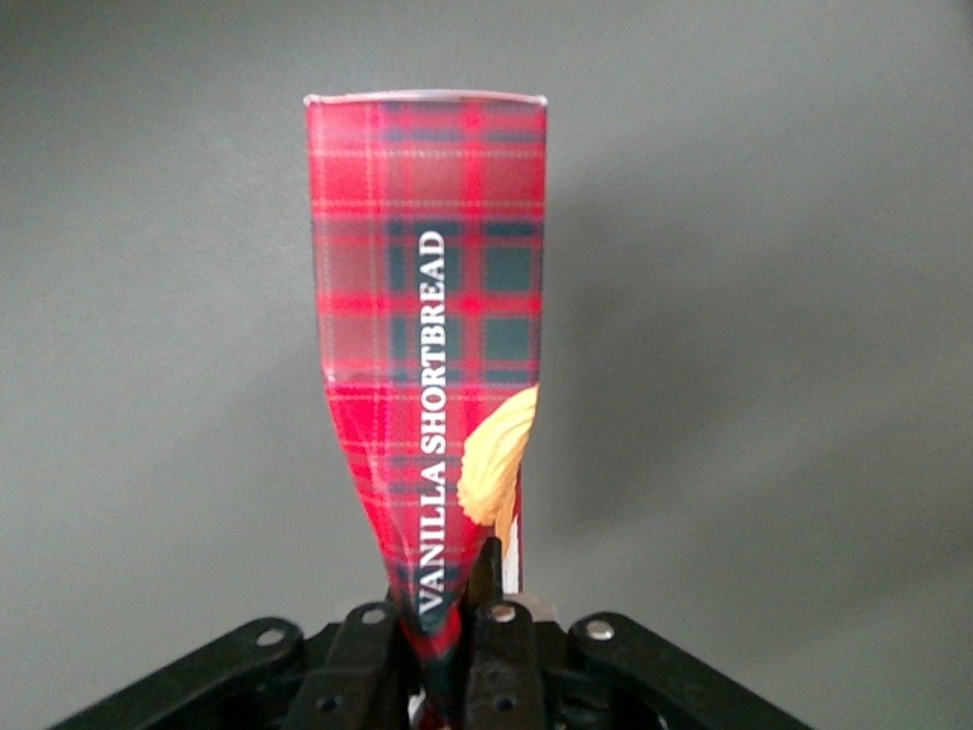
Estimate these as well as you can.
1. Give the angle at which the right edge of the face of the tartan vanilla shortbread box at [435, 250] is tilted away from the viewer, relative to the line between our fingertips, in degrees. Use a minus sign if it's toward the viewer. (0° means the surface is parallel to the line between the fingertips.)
1
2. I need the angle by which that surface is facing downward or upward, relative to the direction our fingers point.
3° down.
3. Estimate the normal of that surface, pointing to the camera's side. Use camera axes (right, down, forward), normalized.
[0.02, 0.20, -0.98]
